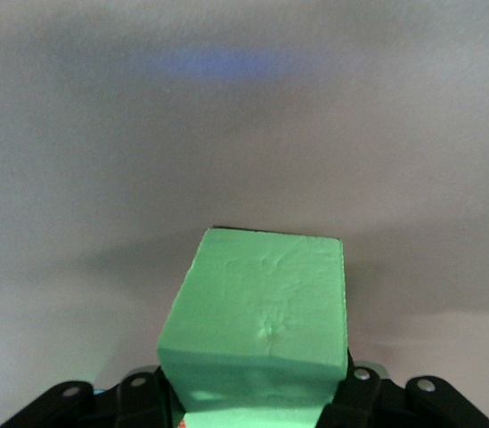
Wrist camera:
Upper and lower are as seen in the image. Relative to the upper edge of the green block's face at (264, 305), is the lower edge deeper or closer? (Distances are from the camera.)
closer
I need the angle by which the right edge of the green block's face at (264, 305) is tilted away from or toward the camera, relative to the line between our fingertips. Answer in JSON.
{"direction": "away", "degrees": 2}
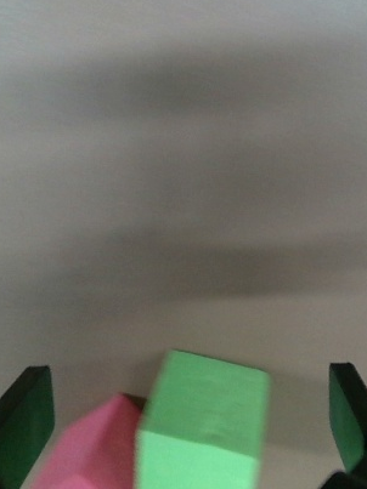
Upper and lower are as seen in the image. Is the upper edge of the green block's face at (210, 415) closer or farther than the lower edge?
farther
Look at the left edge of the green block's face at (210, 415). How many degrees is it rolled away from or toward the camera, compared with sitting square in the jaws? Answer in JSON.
{"direction": "toward", "degrees": 8}
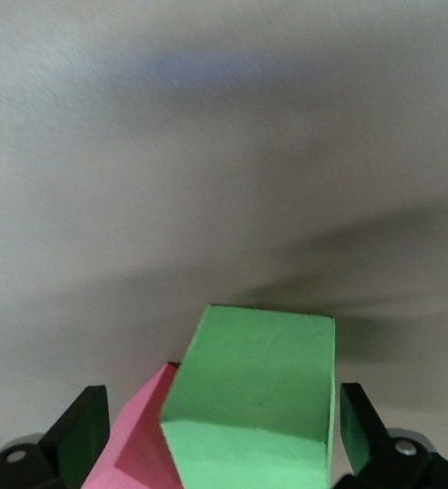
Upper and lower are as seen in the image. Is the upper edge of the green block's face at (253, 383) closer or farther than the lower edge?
farther
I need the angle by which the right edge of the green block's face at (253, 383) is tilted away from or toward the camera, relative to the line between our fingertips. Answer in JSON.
{"direction": "toward", "degrees": 5}
